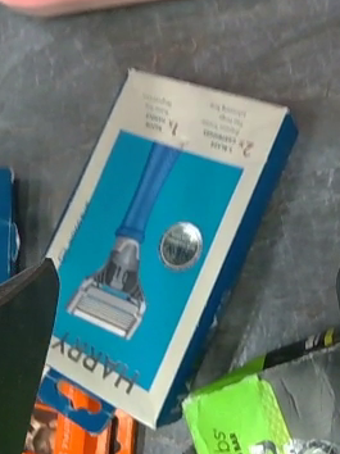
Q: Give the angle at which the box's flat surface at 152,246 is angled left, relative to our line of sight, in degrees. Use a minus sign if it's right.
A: 28
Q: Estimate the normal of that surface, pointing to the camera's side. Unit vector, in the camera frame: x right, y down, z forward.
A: [-0.42, -0.24, -0.87]
